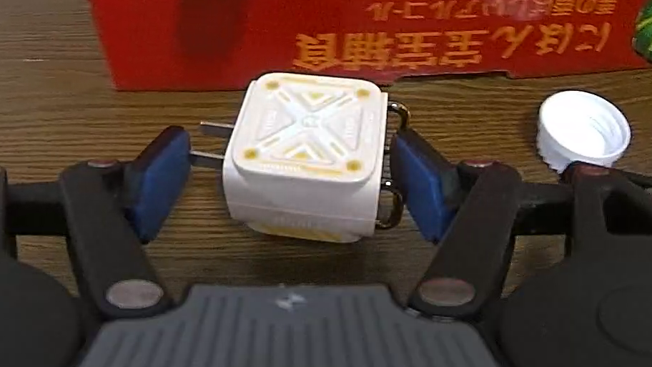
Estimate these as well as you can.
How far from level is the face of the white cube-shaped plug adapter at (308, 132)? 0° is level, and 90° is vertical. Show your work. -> Normal (right, down, forward): x=0.00, y=-0.58, z=-0.81
Up: x=0.03, y=-0.63, z=-0.77
Result: 4 degrees
